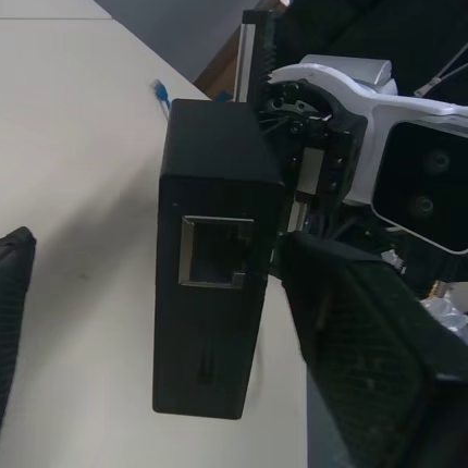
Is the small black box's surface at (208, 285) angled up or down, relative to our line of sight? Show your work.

Normal (right, down, forward): x=-0.06, y=0.39, z=-0.92
Result: Down

